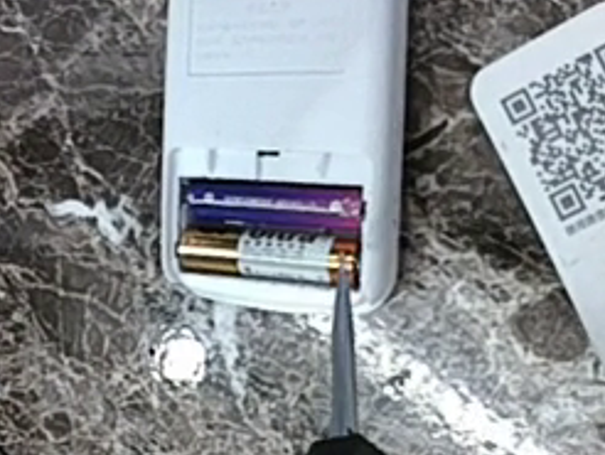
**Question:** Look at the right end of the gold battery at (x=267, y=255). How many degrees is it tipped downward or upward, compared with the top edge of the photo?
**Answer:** downward by 5°

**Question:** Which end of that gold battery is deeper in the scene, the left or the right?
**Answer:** the left end

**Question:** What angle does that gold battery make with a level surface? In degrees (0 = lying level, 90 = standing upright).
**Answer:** 2°

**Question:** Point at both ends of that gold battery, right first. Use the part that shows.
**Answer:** (x=356, y=263) and (x=177, y=248)

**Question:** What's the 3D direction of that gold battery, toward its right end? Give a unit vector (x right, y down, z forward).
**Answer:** [0.92, 0.06, -0.38]

